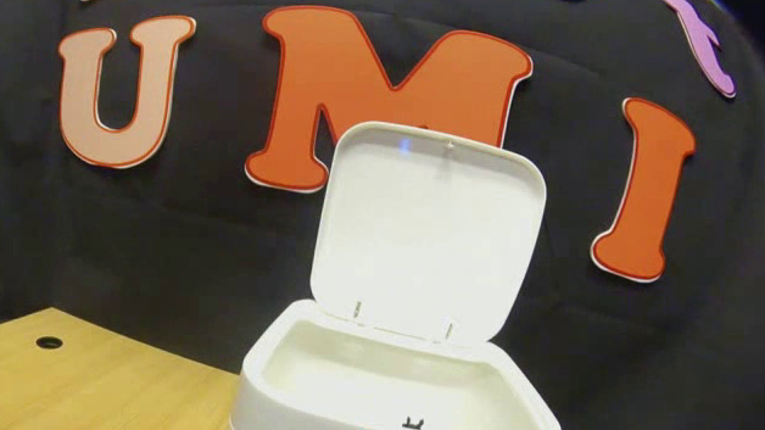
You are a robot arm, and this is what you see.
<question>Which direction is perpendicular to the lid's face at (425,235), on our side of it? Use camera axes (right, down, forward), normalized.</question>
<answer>x=-0.06, y=0.06, z=-1.00</answer>
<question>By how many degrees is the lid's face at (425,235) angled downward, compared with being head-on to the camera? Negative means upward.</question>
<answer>7</answer>
